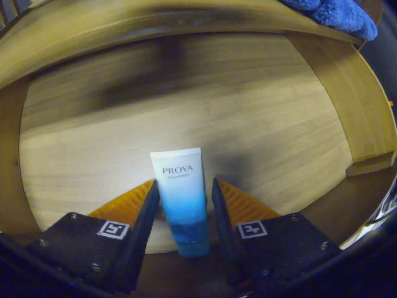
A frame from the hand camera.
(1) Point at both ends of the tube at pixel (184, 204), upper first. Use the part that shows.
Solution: (177, 149) and (192, 257)
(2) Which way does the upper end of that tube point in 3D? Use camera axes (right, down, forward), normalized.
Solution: [-0.10, -0.99, -0.07]
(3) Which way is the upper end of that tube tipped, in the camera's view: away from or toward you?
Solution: Toward me
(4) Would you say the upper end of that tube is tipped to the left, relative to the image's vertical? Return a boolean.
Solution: True
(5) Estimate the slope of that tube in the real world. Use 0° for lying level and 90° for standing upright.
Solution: 10°
